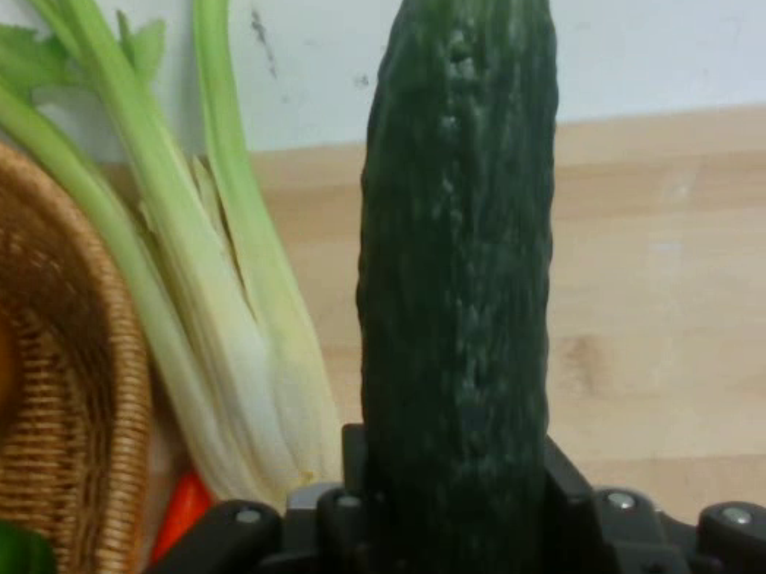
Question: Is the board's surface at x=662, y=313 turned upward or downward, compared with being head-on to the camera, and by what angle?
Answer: 17 deg up.

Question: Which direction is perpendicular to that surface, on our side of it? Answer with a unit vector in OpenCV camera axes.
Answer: x=-0.07, y=-0.31, z=-0.95

